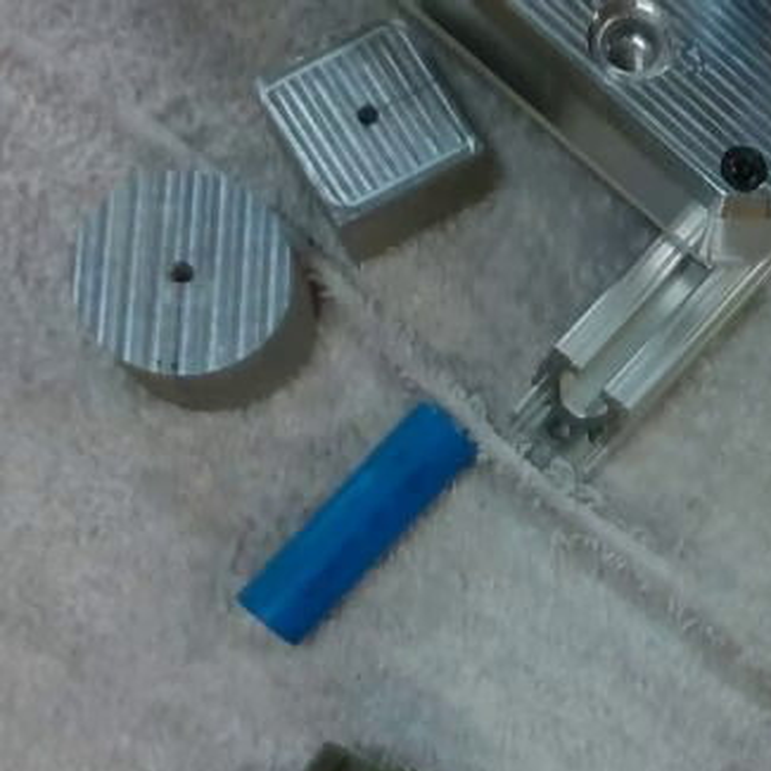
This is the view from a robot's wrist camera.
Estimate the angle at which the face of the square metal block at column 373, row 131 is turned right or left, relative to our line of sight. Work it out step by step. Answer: Normal (right, down, forward): x=-0.12, y=-0.27, z=-0.96
Result: 7 deg left
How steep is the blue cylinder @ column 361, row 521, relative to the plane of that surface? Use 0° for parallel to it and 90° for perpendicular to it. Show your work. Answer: Ends: lower column 264, row 624; upper column 455, row 421
Axis, upper to lower (right, down, forward): x=-0.67, y=0.73, z=-0.14
Other normal: x=-0.12, y=-0.27, z=-0.96
Result: 2 deg
